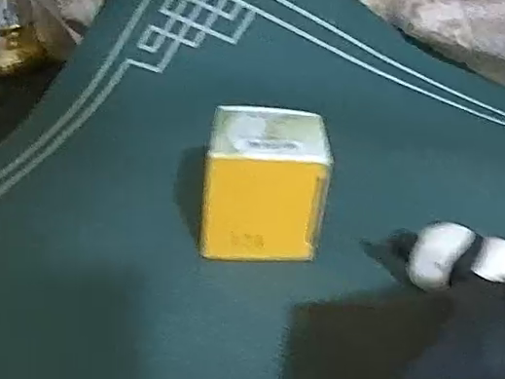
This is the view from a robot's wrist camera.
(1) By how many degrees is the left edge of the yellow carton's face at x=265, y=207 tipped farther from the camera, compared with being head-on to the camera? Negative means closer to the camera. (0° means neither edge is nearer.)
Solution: -2
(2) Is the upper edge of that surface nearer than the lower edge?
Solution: Yes
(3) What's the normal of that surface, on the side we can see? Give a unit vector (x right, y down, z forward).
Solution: (0.00, 0.44, -0.90)
